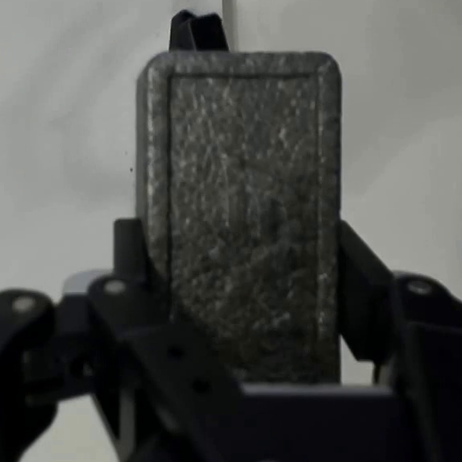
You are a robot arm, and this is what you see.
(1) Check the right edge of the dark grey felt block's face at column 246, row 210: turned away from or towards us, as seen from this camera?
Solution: Away.
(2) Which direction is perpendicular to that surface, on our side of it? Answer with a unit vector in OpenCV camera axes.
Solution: x=0.23, y=0.01, z=-0.97
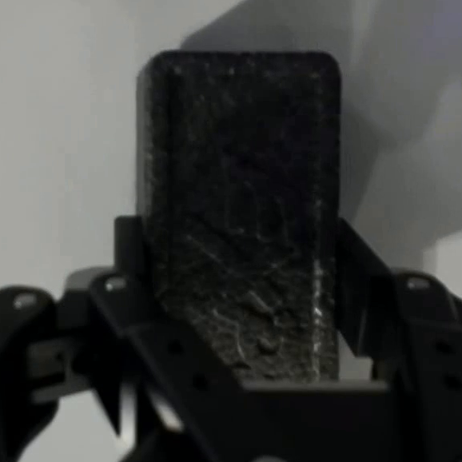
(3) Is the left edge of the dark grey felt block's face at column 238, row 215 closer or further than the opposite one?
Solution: Closer.
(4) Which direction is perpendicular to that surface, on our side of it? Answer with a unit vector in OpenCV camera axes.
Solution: x=0.19, y=0.14, z=-0.97
